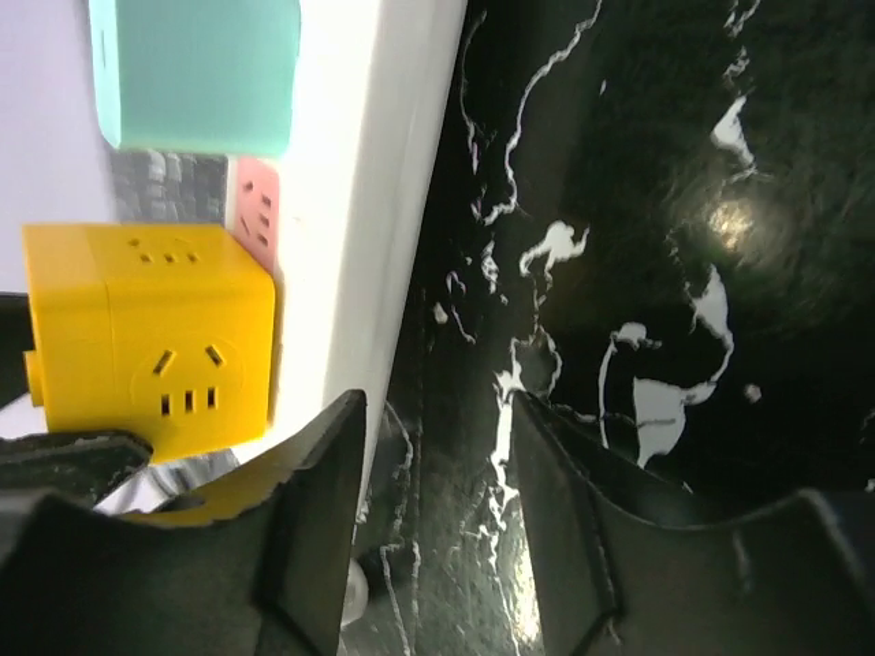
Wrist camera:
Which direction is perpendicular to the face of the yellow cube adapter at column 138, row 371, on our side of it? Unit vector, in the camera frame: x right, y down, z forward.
(0.56, 0.39, -0.73)
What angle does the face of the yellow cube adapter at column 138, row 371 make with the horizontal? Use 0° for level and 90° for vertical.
85°.
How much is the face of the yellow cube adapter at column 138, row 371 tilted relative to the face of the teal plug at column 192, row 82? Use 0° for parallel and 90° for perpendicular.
5°.
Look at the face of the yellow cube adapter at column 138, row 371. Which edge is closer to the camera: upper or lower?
The upper edge.
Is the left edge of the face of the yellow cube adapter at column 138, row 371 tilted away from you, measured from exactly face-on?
No.
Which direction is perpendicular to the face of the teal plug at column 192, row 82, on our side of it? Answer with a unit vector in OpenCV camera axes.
(0.60, 0.44, -0.67)
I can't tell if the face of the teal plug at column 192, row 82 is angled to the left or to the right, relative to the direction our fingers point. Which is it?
To the right.
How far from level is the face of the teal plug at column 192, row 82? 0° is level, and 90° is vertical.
89°.
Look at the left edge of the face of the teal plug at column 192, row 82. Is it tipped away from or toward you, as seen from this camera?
Toward me.
